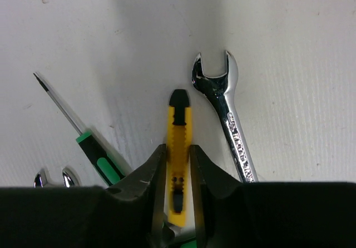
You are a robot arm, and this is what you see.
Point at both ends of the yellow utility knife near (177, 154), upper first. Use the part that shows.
(180, 89) and (174, 226)
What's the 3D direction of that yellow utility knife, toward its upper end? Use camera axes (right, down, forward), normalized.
[0.04, -0.97, -0.23]
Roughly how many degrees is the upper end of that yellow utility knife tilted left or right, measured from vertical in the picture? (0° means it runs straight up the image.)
Right by 2 degrees
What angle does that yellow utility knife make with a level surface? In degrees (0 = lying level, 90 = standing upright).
3 degrees
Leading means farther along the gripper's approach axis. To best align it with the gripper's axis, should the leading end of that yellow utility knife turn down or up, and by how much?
Turn it down by 53 degrees
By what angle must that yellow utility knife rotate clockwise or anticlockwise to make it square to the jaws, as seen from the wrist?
Turn it anticlockwise by 4 degrees
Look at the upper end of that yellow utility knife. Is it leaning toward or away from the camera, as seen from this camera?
Toward
